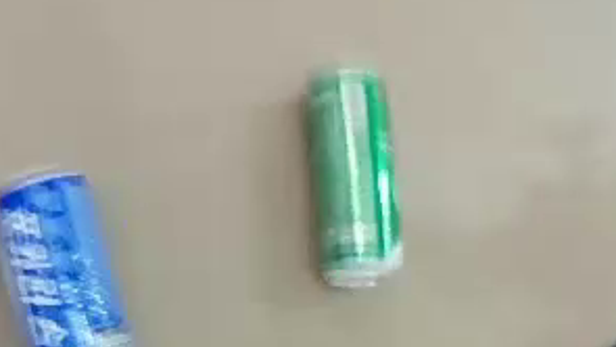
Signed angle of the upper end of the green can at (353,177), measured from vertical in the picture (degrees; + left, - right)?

5

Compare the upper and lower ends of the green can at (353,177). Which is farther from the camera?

upper

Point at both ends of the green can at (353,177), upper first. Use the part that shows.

(342,69) and (361,285)

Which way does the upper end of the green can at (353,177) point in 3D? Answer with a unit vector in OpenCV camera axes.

[-0.06, -0.96, 0.27]

